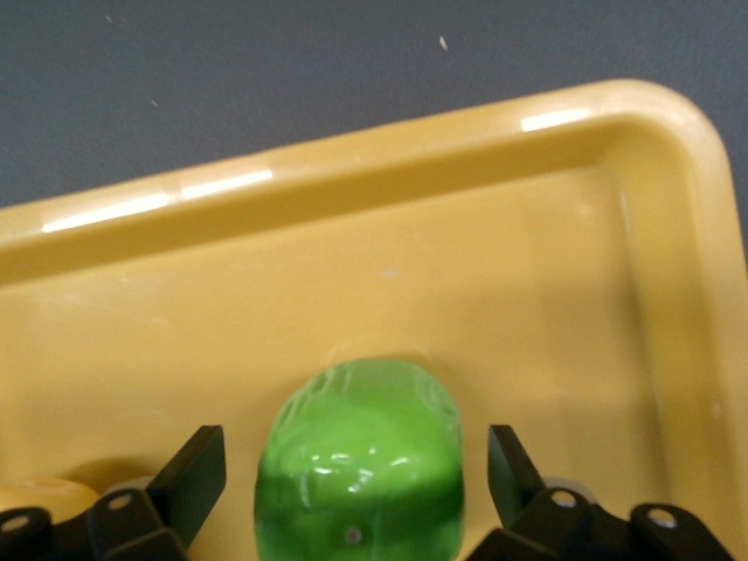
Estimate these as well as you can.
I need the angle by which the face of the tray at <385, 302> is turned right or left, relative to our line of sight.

0°

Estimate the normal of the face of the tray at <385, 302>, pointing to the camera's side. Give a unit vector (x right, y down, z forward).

(-0.02, 0.03, -1.00)

